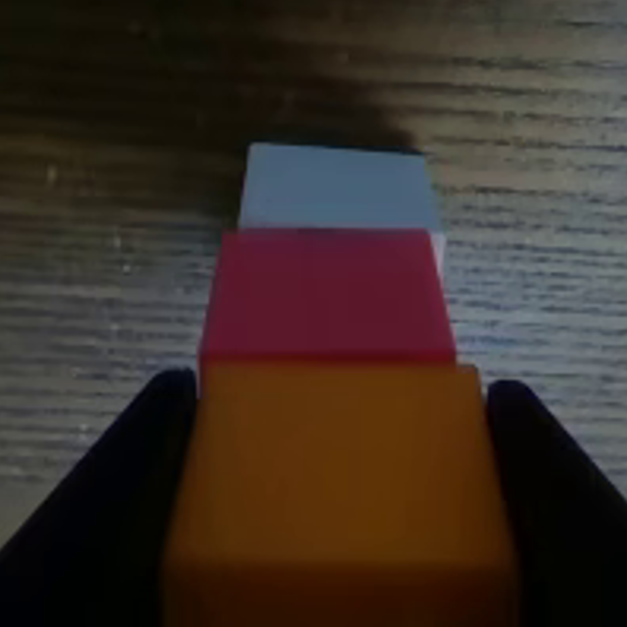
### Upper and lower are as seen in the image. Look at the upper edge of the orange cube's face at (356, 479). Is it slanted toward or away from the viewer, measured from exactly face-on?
away

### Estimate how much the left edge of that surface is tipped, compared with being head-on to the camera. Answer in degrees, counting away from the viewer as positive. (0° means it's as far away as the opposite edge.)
-2

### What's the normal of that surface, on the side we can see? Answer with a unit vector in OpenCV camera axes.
x=0.01, y=-0.85, z=-0.53

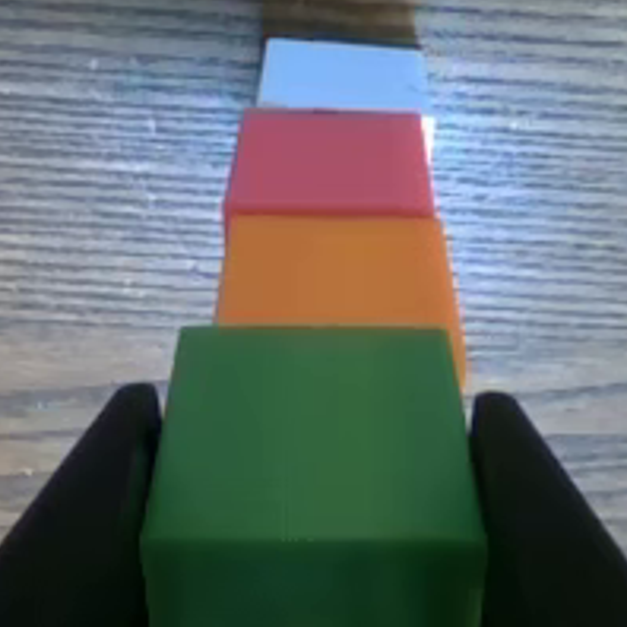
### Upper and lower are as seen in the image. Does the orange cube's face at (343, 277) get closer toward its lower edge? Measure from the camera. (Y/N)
Y

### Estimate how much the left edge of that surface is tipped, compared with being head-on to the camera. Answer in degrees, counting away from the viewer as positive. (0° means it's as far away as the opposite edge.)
-1

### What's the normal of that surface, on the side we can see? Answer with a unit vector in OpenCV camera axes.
x=0.00, y=-0.74, z=-0.67

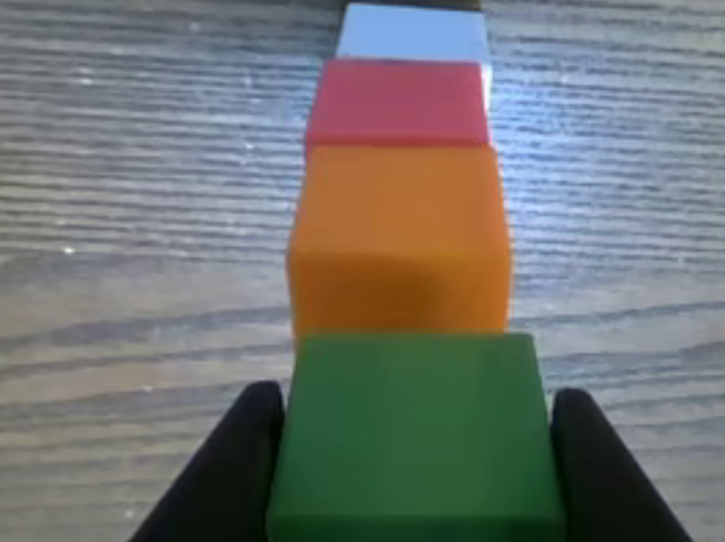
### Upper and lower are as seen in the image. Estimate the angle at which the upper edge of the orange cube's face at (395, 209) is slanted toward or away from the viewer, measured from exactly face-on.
45 degrees away

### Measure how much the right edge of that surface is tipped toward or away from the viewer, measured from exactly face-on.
2 degrees away

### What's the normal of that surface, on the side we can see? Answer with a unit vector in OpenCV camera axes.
x=0.00, y=-0.66, z=-0.75

